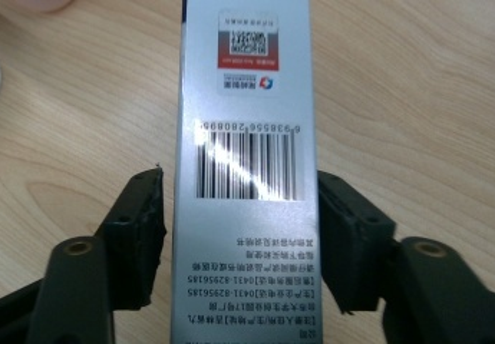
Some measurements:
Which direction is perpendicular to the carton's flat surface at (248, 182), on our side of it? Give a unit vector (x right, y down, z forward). [0.13, -0.21, -0.97]
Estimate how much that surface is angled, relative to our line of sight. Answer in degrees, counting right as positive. 8
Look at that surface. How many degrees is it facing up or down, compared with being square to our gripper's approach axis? Up by 30 degrees.
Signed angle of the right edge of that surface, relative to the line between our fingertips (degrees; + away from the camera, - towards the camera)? 0
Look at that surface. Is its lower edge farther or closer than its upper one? Closer.
